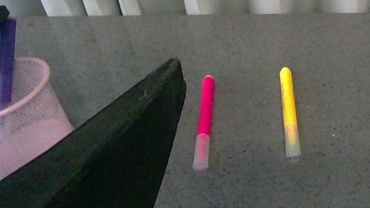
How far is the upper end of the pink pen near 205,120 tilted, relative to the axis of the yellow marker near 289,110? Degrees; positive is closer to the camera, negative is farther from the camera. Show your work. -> Ends: upper 210,75; lower 199,170
Axis, lower to upper (right, down, forward): [0.10, -0.74, 0.66]
Other ends: upper 285,67; lower 293,156
Other axis, lower to upper: [0.12, -0.74, 0.66]
Result: 0
